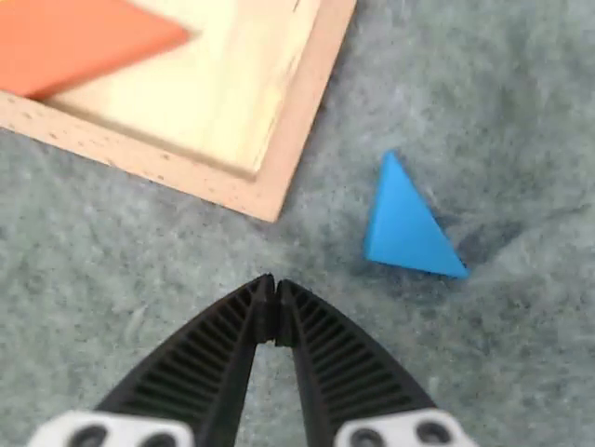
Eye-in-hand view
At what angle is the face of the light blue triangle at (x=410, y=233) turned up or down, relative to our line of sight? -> Down by 6 degrees
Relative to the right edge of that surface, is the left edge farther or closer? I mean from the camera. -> Closer
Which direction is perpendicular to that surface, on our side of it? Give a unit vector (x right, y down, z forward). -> x=0.08, y=0.08, z=-0.99
